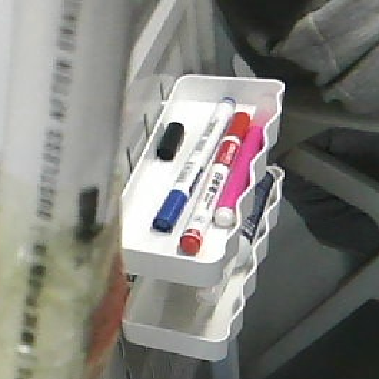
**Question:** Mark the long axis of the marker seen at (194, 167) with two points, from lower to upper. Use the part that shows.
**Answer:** (159, 231) and (231, 99)

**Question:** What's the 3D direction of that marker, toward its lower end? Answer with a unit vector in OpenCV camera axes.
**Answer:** x=-0.33, y=0.66, z=-0.68

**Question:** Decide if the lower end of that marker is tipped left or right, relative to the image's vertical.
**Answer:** Left.

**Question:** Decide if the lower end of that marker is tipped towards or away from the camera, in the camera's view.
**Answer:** Towards.

